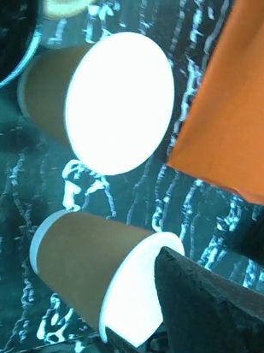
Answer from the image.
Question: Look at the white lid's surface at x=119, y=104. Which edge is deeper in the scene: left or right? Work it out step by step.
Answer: Normal (right, down, forward): (0.67, 0.31, -0.67)
Result: Right.

